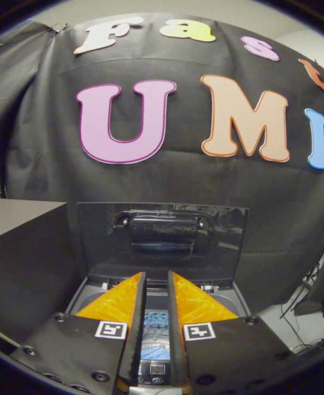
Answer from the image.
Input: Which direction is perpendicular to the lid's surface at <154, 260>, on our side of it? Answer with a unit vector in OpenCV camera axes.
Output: (-0.01, 0.20, -0.98)
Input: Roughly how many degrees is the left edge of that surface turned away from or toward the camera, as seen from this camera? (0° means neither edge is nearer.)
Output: 4 degrees away
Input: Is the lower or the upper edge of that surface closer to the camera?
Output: upper
